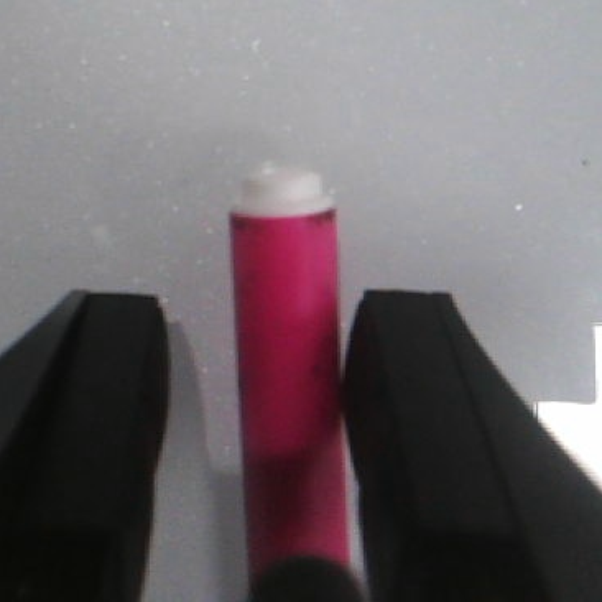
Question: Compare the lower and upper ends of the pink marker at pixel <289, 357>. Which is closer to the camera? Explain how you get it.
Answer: Ends: upper <278, 164>; lower <302, 574>
Axis, lower to upper (right, down, forward): x=-0.05, y=-0.96, z=-0.28
Result: The upper end

